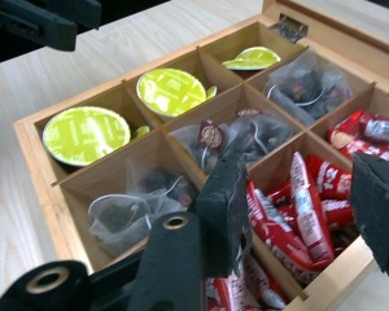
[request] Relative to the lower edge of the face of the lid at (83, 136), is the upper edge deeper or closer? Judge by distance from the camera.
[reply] deeper
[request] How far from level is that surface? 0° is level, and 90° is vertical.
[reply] 24 degrees
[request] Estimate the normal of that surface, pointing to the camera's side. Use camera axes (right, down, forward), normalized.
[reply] (0.14, -0.54, -0.83)
